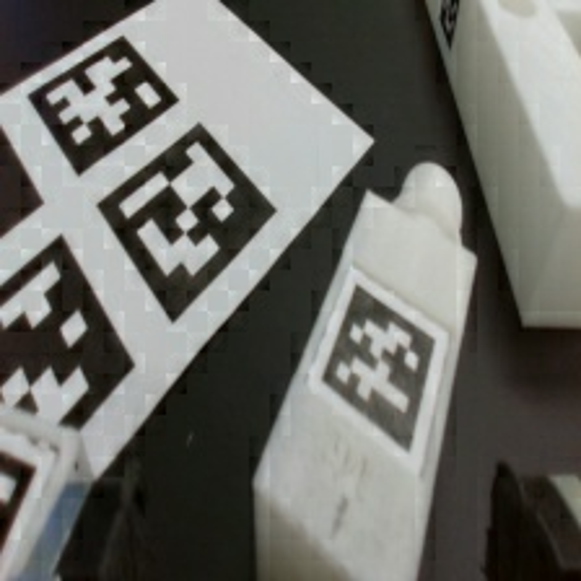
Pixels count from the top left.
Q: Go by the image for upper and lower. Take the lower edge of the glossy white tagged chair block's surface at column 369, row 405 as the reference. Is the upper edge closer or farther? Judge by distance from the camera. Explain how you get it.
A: Normal (right, down, forward): [0.03, -0.72, -0.70]
Result: farther
